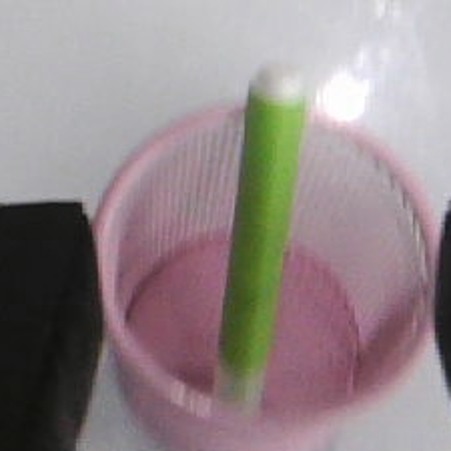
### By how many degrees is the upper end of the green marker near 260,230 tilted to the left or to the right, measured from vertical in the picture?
Right by 8°

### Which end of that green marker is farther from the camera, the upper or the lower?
Lower

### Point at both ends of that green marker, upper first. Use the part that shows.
282,68 and 235,407

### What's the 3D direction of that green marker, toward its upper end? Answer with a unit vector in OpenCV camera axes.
(0.10, -0.82, -0.56)

